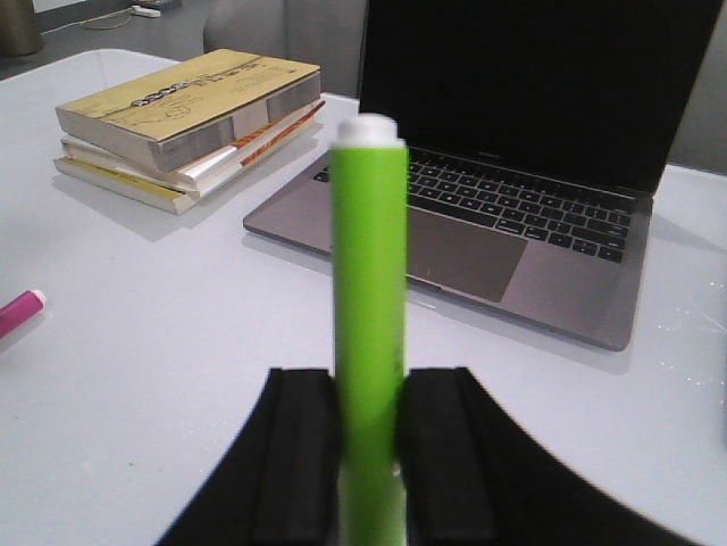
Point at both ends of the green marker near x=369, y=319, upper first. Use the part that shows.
x=367, y=114 and x=371, y=545
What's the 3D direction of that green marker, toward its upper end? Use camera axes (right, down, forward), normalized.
(-0.01, -0.96, -0.28)
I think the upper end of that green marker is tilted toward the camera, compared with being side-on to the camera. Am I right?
yes
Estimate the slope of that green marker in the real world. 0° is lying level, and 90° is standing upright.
67°
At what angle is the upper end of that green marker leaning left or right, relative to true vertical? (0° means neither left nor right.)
left by 3°
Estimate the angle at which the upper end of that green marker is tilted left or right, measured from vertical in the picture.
left by 1°
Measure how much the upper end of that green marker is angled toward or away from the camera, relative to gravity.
away by 23°
